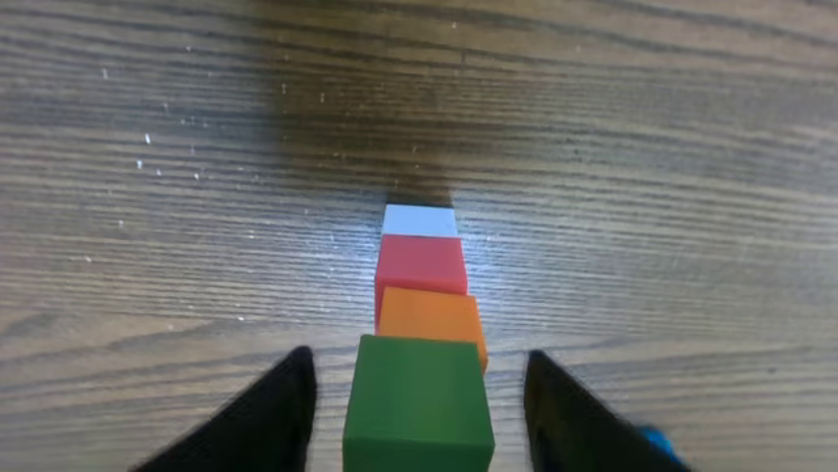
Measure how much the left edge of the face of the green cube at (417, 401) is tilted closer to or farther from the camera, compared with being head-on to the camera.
closer by 3°
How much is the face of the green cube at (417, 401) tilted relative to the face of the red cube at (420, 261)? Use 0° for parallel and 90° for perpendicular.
4°
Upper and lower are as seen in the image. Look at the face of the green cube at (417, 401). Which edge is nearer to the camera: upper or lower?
lower
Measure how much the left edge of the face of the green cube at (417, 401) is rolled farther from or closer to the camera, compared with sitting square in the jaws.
closer by 2°
